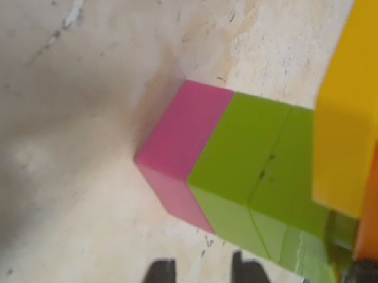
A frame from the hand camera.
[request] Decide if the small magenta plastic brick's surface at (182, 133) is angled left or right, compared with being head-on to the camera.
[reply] left
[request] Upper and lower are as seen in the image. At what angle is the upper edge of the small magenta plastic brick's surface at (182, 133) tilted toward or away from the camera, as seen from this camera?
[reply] away by 35 degrees
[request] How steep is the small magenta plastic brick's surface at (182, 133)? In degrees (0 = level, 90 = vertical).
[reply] 89 degrees
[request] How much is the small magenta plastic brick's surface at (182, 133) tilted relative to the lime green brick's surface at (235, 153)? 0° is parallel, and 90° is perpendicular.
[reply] 1 degree
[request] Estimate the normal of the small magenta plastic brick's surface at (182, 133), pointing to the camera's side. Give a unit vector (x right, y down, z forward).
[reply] x=-0.31, y=-0.54, z=-0.78
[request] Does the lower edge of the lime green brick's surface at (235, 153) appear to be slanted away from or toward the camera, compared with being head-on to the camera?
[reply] toward
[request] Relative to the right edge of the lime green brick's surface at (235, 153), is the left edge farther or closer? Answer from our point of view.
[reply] farther
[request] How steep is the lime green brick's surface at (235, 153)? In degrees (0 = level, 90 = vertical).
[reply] 89 degrees
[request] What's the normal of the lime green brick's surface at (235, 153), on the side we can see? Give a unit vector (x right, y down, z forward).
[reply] x=-0.31, y=-0.54, z=-0.78
